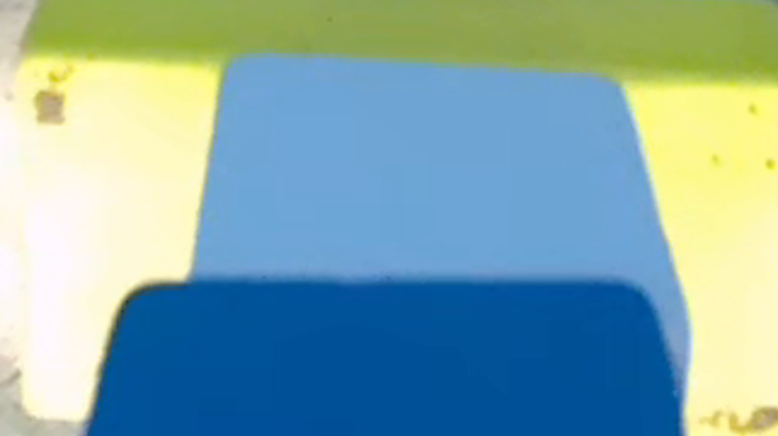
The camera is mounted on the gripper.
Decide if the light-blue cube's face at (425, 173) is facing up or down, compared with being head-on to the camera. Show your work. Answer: Normal (right, down, forward): (0.06, -0.89, -0.45)
Result: up
